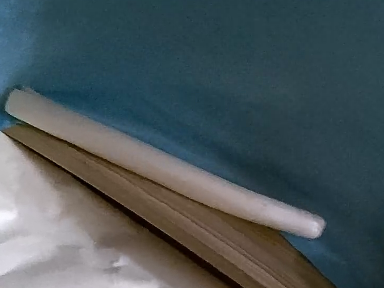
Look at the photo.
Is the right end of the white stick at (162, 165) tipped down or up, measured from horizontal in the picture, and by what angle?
24° down

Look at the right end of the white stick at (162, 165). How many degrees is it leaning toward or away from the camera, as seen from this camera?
1° away

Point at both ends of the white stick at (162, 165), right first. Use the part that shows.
(314, 244) and (4, 106)

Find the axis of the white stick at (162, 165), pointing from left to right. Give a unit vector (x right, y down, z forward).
[0.89, 0.45, 0.05]

